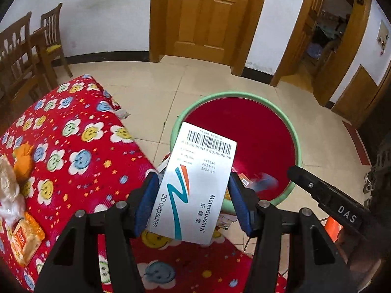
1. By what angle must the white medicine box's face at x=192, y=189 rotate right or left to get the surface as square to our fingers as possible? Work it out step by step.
Normal (right, down, forward): (0.22, -0.24, -0.95)
Fingers: (-0.02, -0.33, 0.94)
Result: Turn it 14° left
